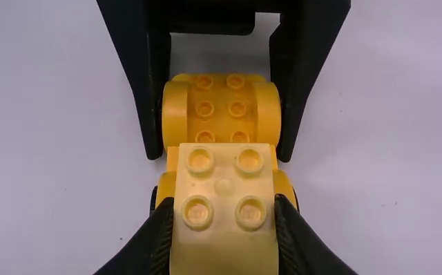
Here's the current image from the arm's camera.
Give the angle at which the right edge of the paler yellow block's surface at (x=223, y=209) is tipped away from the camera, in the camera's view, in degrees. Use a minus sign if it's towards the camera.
1
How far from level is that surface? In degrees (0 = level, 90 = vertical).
5°
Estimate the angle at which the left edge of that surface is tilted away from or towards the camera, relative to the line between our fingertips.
Towards by 2°
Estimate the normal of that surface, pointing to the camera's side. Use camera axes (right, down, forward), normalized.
(0.01, -0.31, -0.95)
